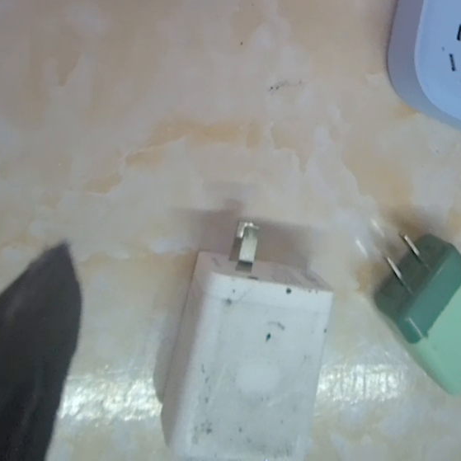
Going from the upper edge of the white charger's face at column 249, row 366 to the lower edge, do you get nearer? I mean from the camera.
No.
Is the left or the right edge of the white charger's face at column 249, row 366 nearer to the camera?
The left edge.
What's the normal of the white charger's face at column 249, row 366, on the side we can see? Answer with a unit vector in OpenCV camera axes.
[0.22, 0.22, -0.95]
